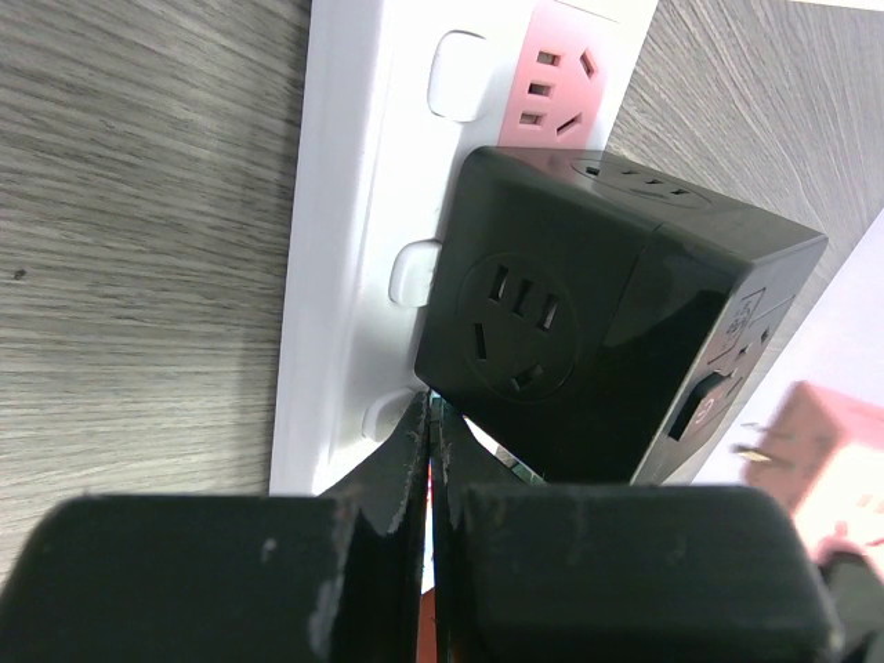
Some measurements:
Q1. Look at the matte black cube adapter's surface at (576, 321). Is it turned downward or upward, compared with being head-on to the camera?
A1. Down.

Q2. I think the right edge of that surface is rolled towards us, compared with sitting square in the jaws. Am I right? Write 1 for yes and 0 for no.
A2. 1

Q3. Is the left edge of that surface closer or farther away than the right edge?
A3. Farther away.

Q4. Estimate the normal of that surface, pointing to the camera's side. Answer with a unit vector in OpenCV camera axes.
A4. [-0.72, 0.19, -0.67]

